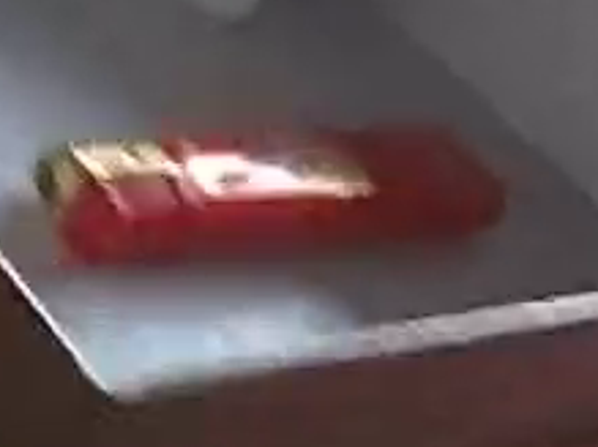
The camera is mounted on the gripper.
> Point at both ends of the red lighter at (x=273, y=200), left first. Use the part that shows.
(x=41, y=216) and (x=503, y=186)
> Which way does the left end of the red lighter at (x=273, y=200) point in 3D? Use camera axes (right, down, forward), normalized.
(-0.73, 0.06, -0.68)
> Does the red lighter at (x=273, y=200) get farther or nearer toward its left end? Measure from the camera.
nearer
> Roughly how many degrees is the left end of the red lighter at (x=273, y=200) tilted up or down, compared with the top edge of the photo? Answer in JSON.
{"direction": "down", "degrees": 4}
